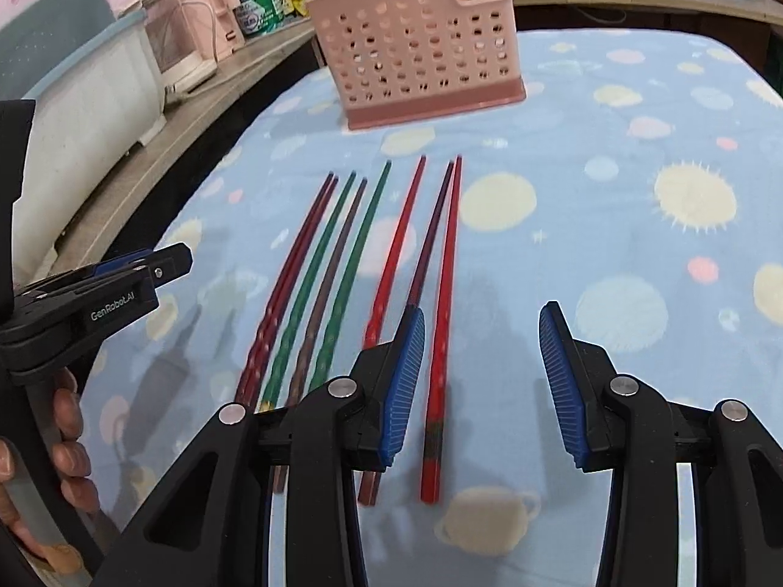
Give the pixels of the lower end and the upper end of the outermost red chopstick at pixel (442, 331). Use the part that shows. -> (429, 504) and (459, 156)
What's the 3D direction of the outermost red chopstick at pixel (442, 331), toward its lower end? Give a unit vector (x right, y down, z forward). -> x=-0.17, y=0.83, z=-0.53
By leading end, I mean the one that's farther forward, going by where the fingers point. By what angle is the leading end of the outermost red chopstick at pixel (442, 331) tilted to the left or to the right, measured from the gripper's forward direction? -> Right by 1°
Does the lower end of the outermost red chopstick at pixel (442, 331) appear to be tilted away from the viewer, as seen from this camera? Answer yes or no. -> No
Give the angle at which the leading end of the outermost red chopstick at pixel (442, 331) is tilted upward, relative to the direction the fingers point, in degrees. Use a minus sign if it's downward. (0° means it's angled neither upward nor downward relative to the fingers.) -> 31
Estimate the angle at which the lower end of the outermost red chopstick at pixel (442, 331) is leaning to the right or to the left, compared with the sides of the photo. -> Left by 5°
